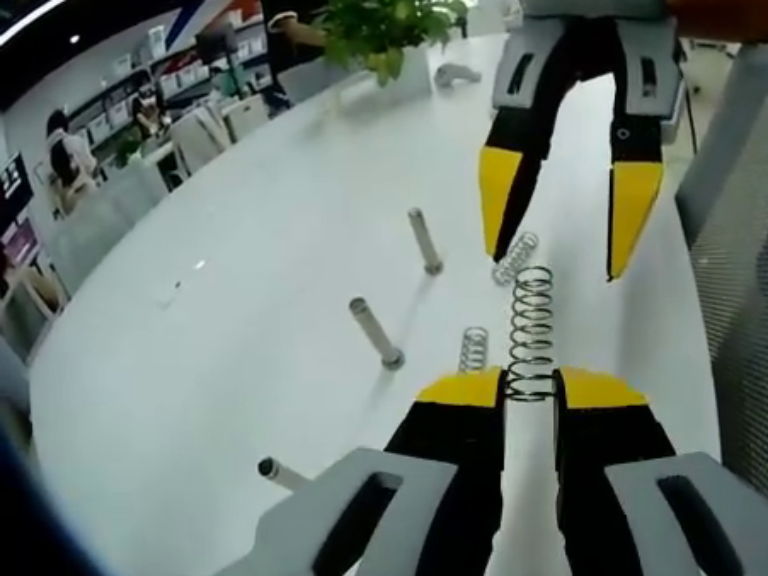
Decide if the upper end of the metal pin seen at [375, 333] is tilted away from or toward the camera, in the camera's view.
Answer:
toward
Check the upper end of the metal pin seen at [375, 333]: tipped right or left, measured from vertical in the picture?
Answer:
left
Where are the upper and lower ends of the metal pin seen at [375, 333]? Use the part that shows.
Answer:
[353, 298] and [399, 367]
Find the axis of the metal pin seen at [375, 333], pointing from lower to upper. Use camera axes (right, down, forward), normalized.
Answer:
(-0.36, -0.69, -0.62)
